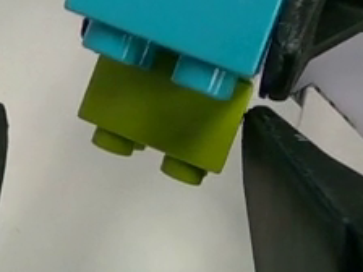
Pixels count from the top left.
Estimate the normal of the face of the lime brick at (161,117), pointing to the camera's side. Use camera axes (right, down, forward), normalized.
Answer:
[-0.19, 0.37, -0.91]
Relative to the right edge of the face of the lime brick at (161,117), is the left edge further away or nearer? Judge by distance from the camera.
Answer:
Further away.
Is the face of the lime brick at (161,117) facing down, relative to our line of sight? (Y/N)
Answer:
Y
